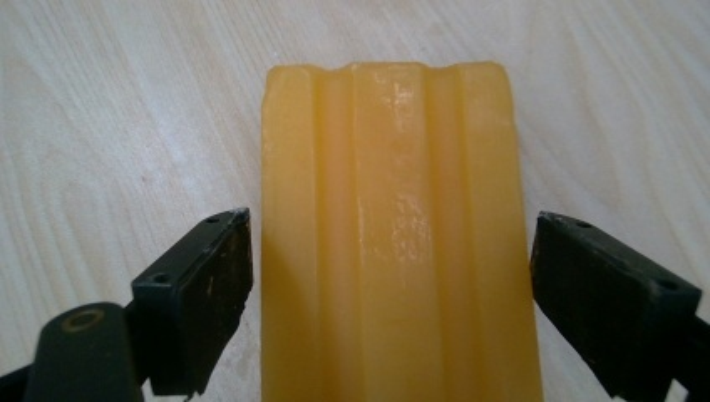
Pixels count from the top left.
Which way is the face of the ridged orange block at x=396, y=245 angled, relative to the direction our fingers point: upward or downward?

Up.

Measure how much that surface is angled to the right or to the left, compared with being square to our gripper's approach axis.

2° right.

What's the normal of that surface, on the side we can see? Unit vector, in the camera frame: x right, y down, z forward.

[0.04, -0.12, -0.99]

